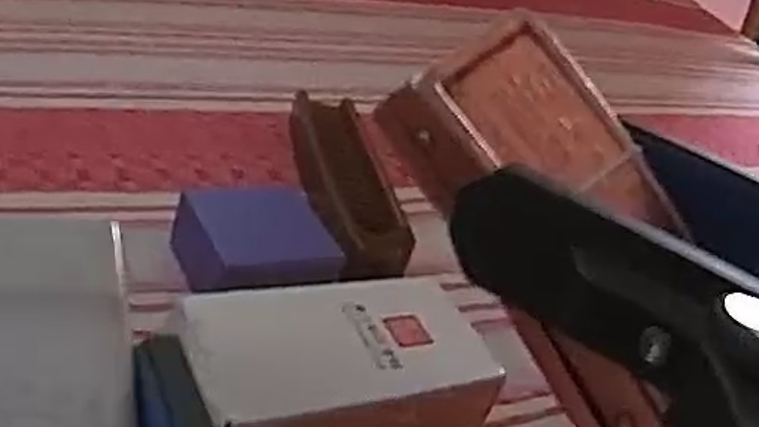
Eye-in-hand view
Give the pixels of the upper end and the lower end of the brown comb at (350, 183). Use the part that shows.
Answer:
(304, 88) and (393, 280)
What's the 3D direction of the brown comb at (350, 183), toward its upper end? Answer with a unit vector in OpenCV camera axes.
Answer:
(-0.29, -0.58, 0.76)
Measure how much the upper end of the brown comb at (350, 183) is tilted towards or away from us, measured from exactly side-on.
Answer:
53° away
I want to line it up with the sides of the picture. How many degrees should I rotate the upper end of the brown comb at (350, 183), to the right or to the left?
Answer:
Turn it 25° right
